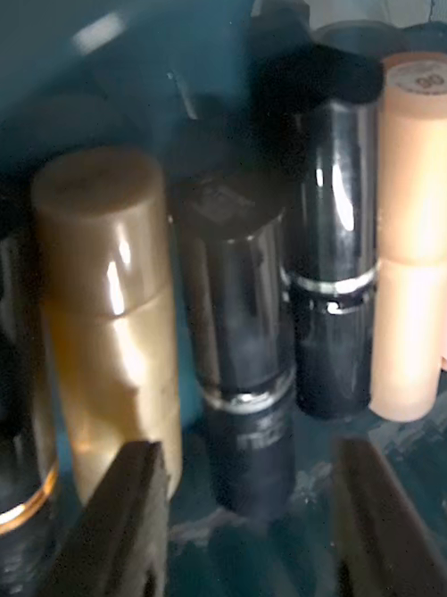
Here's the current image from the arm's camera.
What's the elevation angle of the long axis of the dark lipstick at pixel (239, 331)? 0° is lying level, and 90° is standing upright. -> 3°.
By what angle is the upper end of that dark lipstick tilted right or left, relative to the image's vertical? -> Left by 6°.
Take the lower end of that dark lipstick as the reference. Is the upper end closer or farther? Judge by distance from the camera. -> Closer.
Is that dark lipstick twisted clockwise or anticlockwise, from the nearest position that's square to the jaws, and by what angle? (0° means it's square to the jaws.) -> Anticlockwise by 4°.
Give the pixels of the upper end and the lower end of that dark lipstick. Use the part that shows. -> (222, 168) and (259, 522)
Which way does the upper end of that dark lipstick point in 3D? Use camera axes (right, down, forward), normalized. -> [-0.10, -0.75, -0.65]
